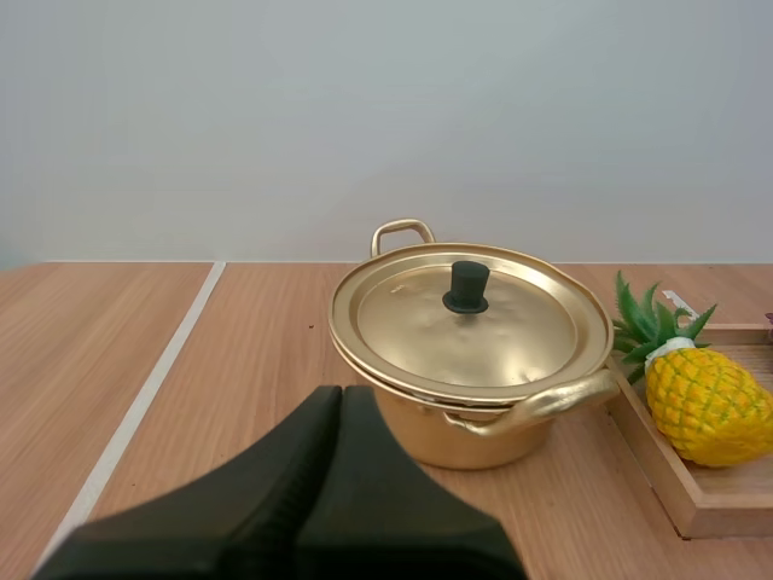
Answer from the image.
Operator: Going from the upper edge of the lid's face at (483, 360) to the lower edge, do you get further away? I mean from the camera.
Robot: No.
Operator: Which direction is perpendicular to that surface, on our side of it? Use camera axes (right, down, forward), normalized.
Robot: (0.02, -0.85, -0.53)
